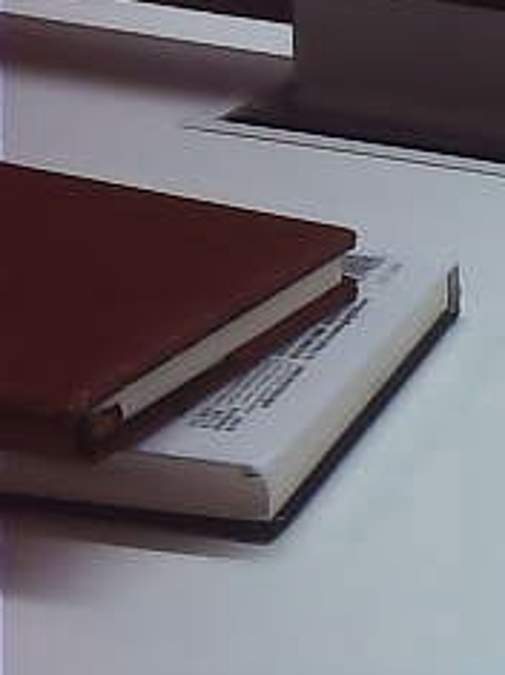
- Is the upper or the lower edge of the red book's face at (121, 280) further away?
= Upper
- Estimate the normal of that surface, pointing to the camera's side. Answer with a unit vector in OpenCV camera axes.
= x=-0.07, y=-0.91, z=-0.41
